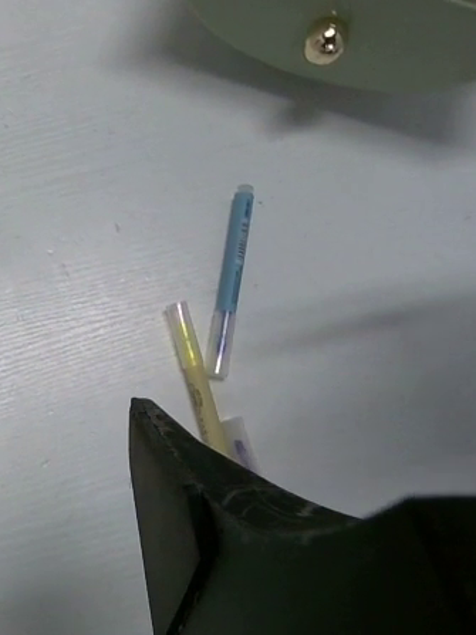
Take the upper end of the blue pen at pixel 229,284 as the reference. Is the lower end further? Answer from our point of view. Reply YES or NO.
NO

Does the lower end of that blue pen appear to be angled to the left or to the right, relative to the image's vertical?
To the left.

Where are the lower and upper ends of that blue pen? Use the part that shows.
214,378 and 245,185

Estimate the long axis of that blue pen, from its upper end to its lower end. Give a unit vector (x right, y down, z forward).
(-0.14, 0.96, -0.25)

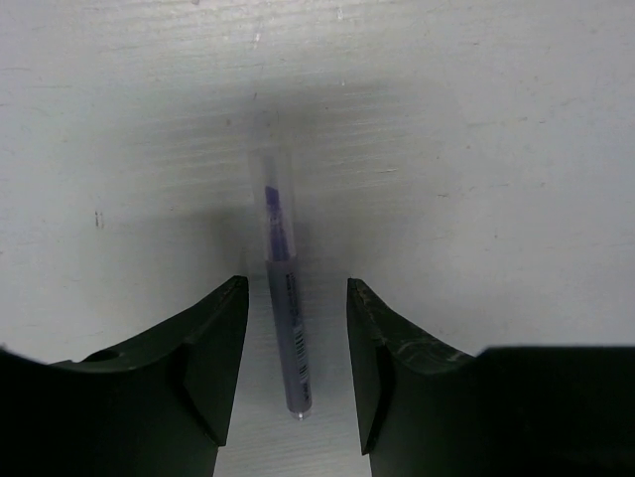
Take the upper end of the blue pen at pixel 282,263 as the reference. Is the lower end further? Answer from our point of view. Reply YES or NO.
YES

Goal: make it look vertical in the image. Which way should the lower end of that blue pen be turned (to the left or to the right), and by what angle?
Turn it to the left by 6 degrees.

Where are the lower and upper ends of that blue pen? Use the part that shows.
299,420 and 265,111

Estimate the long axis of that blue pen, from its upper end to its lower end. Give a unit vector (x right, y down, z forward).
(0.07, 0.92, 0.38)

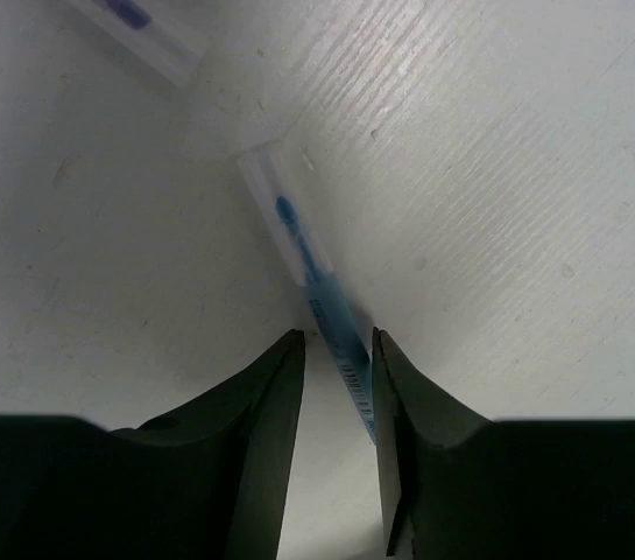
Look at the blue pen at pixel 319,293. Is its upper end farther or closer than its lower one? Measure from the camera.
Closer.

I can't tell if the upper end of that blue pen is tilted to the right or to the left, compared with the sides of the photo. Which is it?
To the left.

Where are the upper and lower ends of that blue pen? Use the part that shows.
252,149 and 385,434

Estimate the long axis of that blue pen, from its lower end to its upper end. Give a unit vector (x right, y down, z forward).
(-0.39, -0.85, -0.35)

